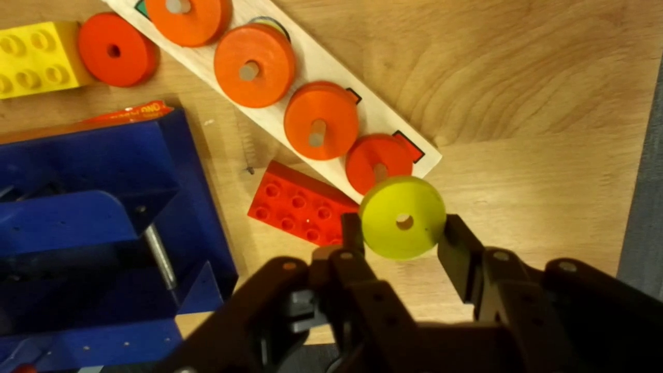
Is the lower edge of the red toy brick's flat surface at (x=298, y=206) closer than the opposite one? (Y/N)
N
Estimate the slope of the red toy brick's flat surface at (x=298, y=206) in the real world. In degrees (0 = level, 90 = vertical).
5 deg
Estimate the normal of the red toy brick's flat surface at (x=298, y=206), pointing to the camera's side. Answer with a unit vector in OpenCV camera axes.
(-0.08, 0.35, -0.93)
